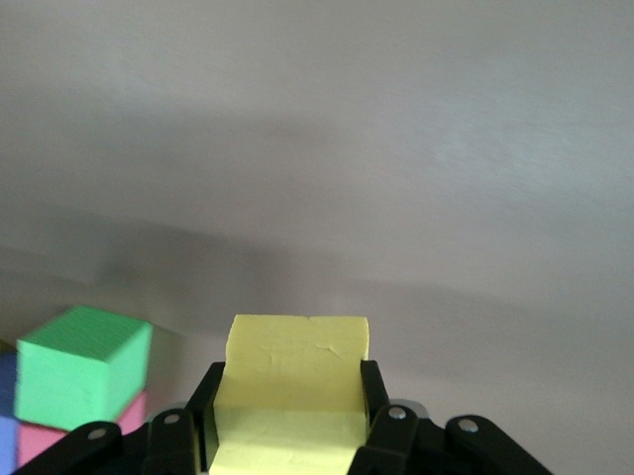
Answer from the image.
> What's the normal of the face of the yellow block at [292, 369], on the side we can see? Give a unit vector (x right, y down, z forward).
x=0.04, y=-0.92, z=-0.39
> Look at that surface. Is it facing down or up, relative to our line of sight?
up
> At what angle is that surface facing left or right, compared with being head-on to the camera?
1° right
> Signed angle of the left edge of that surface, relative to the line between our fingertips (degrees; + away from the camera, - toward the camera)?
-3
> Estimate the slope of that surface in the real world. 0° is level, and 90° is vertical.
81°
